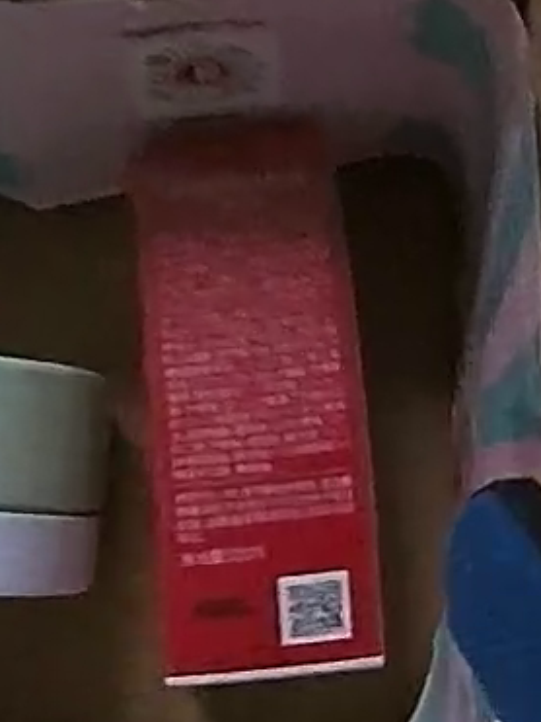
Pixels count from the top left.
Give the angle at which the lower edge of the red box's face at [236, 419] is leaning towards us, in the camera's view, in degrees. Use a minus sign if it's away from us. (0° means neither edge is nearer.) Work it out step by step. Normal (right, down, forward): [0.01, -0.17, -0.99]
Result: 7
